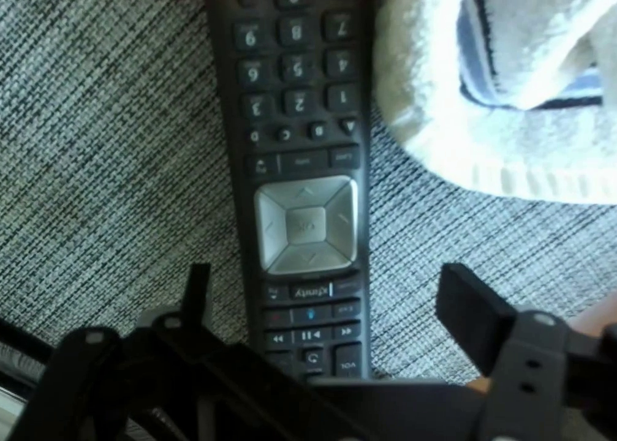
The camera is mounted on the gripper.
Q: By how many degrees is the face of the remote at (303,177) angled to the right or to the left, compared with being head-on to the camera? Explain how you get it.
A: Normal (right, down, forward): [0.14, 0.37, -0.92]
Result: right by 8 degrees
